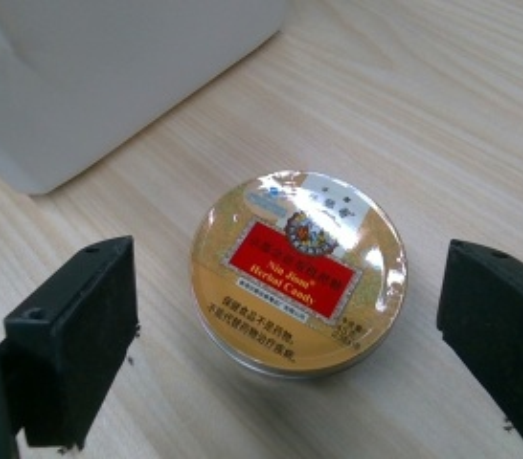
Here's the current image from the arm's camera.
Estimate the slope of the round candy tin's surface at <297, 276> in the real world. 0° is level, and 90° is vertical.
1°
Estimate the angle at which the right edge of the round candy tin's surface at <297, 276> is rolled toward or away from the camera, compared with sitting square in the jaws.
3° toward the camera
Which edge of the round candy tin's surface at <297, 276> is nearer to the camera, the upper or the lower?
the lower edge
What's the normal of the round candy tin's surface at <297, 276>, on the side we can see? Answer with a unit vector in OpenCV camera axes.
[-0.02, -0.47, -0.88]
